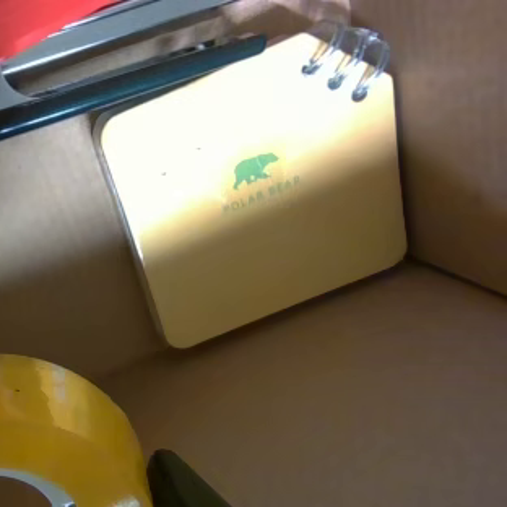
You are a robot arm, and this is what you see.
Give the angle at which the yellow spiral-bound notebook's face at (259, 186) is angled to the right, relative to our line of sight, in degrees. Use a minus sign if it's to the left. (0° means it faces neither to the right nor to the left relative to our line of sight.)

30

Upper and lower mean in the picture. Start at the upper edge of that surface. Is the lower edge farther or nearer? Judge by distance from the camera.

farther

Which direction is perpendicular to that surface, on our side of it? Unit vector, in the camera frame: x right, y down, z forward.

x=0.46, y=0.38, z=-0.80

